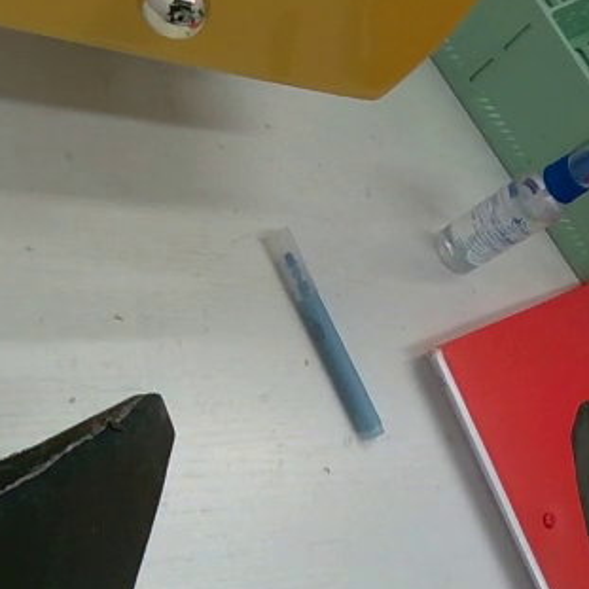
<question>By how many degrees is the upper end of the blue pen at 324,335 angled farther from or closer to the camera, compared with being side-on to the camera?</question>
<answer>farther from the camera by 8°</answer>
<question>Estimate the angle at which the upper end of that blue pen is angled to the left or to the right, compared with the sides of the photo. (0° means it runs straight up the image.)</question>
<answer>to the left by 26°</answer>
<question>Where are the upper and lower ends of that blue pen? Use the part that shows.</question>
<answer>274,231 and 373,438</answer>
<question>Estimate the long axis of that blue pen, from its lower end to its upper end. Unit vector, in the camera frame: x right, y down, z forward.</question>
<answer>[-0.42, -0.89, 0.19]</answer>
